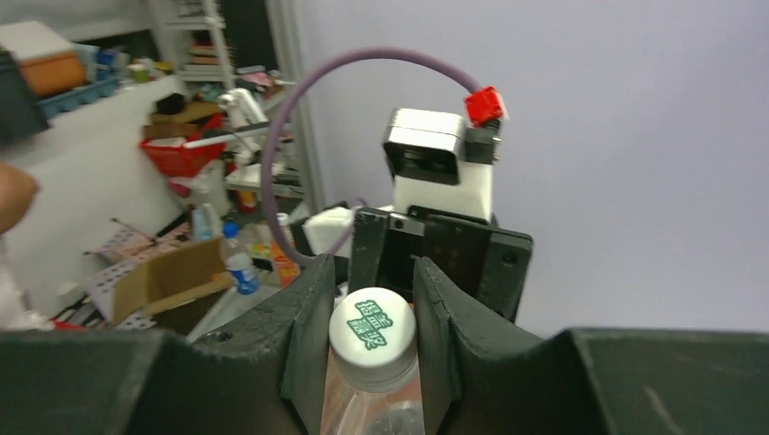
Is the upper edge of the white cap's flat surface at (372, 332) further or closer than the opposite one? further
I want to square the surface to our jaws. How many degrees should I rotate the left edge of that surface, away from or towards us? turn it towards us by 4°
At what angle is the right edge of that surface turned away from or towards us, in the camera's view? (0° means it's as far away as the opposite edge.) towards by 6°
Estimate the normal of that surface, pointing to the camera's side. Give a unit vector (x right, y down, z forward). [-0.06, -0.65, -0.76]
